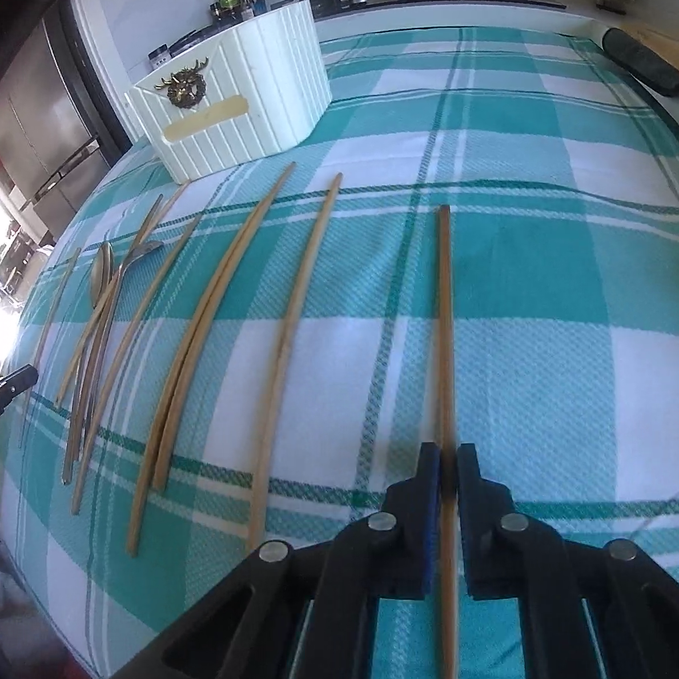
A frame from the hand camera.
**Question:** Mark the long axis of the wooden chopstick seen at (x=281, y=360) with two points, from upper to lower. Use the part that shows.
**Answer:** (x=341, y=173) and (x=255, y=555)

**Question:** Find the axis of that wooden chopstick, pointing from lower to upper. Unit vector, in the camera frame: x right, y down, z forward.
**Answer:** [0.16, -0.88, 0.44]

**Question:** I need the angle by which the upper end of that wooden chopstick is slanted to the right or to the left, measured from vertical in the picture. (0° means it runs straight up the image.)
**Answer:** right by 13 degrees

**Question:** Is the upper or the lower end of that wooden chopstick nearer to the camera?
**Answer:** lower

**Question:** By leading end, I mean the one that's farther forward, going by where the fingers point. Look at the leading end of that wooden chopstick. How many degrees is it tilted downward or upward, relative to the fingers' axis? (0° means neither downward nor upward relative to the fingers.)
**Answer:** up by 50 degrees

